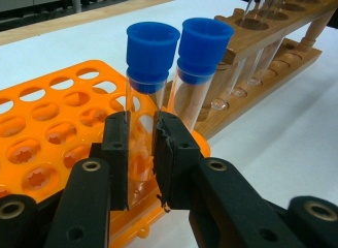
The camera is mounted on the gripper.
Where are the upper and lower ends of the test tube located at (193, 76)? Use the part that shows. (210, 19) and (178, 127)
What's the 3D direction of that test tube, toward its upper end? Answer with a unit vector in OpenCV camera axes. [0.13, -0.59, -0.79]
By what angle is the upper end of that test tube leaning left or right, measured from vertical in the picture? Right by 16°.
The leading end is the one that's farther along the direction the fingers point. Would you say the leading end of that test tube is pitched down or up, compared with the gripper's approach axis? Down.
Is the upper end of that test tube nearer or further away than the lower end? Nearer.
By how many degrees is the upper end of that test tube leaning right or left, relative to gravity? 0°.
